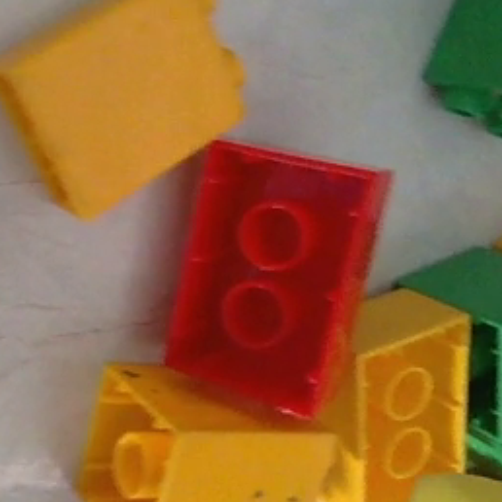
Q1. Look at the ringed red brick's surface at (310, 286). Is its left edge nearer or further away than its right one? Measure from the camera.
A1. Further away

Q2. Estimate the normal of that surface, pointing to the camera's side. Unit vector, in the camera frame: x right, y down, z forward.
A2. (-0.34, 0.02, -0.94)

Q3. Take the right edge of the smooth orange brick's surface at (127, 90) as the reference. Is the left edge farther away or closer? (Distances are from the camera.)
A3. Closer

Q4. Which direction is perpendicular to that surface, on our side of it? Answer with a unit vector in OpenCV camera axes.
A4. (0.57, 0.27, -0.78)

